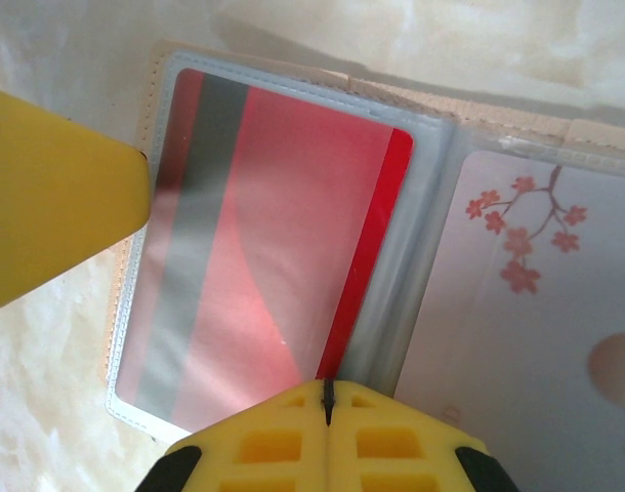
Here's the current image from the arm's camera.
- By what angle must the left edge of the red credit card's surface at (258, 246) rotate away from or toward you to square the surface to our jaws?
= Turn it toward me by 23 degrees.
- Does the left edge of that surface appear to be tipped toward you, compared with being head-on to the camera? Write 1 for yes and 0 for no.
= 0
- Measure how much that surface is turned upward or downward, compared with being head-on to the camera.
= Down by 6 degrees.
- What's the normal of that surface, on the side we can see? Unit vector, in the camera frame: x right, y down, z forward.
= x=-0.42, y=0.09, z=-0.90
